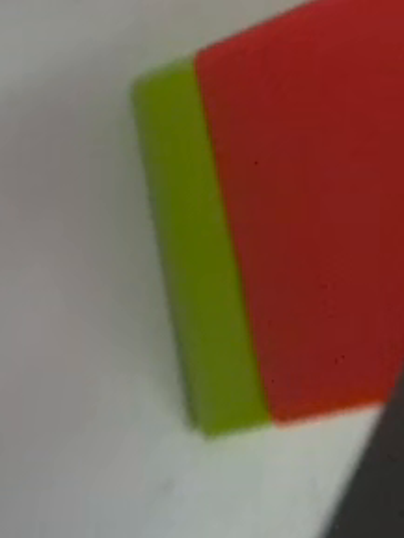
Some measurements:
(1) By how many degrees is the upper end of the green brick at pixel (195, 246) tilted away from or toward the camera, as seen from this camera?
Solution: Toward by 2 degrees
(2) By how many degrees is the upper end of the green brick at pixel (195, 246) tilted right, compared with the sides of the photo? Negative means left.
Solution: -11
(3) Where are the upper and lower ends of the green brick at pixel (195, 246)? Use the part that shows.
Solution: (161, 67) and (231, 440)
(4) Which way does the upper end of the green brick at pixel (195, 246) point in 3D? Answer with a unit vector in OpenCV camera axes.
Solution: (-0.28, -0.96, -0.05)
